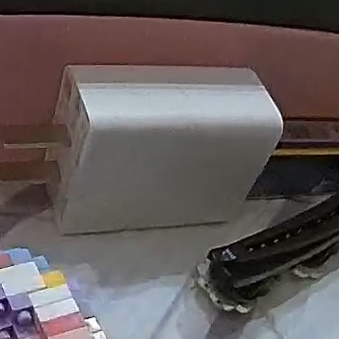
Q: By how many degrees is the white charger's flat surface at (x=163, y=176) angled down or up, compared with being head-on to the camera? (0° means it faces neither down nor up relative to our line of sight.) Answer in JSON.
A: {"direction": "down", "degrees": 48}
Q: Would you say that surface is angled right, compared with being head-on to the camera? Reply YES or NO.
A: YES
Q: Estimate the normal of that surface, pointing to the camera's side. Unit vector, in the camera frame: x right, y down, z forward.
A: [0.33, 0.70, -0.64]
